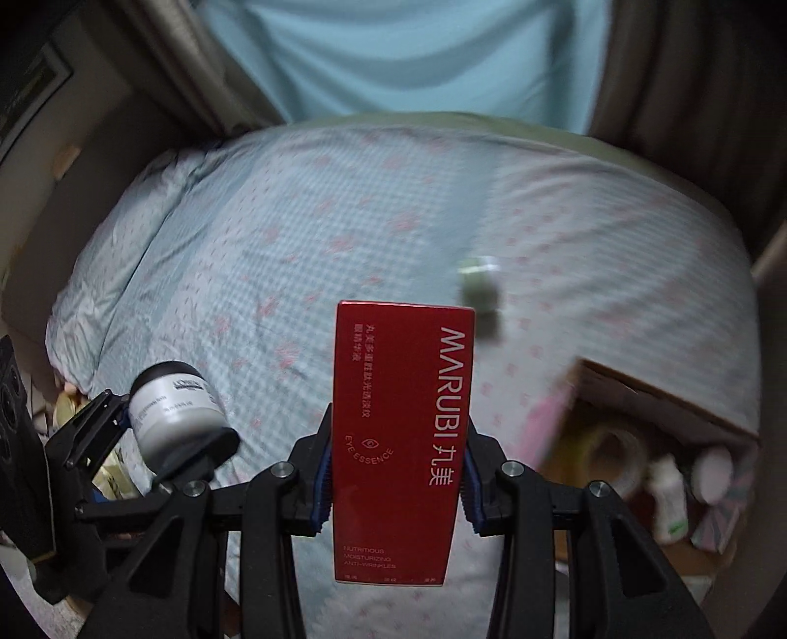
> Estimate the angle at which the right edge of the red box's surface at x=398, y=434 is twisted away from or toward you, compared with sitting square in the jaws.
Toward by 3°
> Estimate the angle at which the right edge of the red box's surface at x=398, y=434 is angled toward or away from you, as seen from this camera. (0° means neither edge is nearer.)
Toward by 2°
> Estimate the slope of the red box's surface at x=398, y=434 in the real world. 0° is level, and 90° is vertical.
19°
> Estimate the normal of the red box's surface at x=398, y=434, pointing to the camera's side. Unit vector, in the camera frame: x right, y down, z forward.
x=-0.05, y=-0.09, z=-0.99
